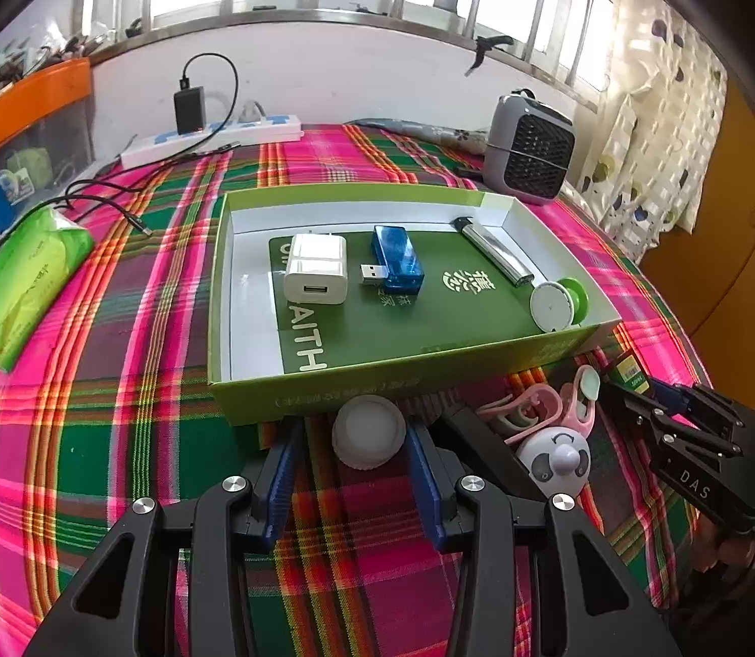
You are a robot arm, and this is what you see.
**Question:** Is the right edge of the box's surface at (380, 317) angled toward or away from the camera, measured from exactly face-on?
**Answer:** away from the camera

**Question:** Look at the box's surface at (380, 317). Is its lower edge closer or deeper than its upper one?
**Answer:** closer

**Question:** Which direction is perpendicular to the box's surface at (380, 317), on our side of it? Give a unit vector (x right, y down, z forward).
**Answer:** x=0.18, y=-0.62, z=-0.76

